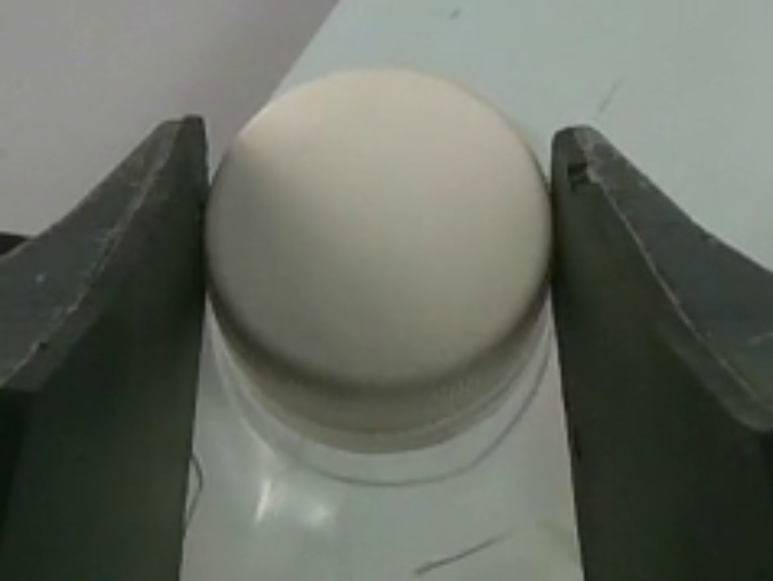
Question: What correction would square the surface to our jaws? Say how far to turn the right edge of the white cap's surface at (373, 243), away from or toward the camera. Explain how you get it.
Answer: Normal (right, down, forward): (0.03, -0.31, -0.95)
Line between the fingertips: (1.00, 0.00, -0.01)
Result: Turn it 3° toward the camera.

